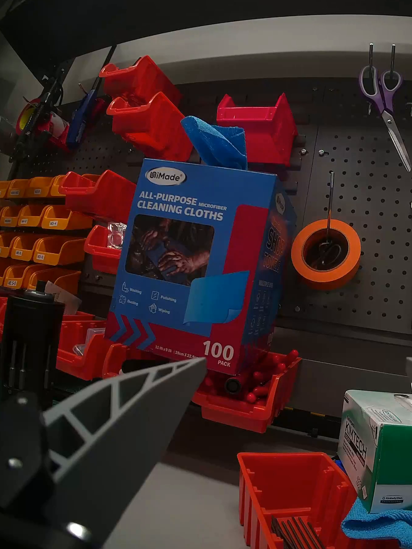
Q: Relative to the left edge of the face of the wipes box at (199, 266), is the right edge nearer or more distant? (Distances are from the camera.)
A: nearer
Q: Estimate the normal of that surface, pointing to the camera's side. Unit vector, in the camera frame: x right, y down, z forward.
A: [-0.41, -0.08, -0.91]
